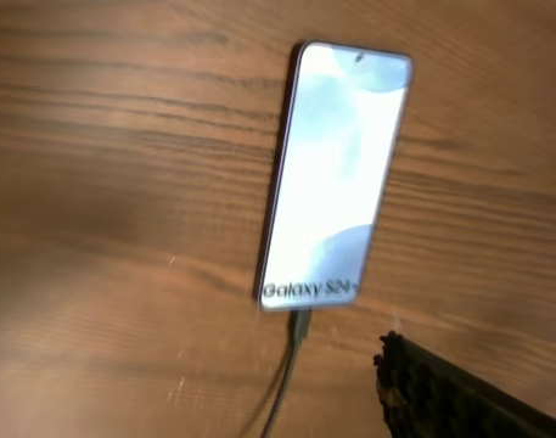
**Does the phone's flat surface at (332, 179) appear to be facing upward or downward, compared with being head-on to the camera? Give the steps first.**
Normal (right, down, forward): (0.49, 0.29, -0.82)
Result: Down.

